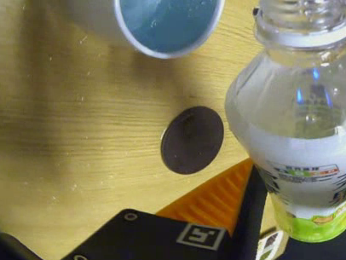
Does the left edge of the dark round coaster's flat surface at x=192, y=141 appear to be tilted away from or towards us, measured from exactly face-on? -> Towards us
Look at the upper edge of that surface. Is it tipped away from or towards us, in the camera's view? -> Towards us
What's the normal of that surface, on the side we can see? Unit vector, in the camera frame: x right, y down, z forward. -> x=0.59, y=0.41, z=-0.70
